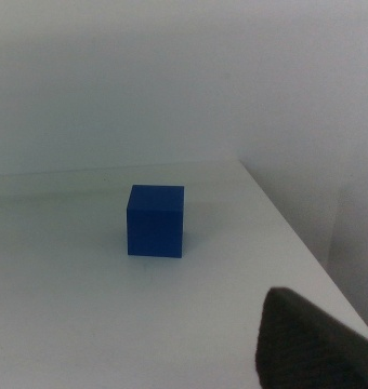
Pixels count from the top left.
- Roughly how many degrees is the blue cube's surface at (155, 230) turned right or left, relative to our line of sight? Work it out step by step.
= Normal (right, down, forward): x=-0.01, y=0.51, z=-0.86
Result: Left by 4 degrees.
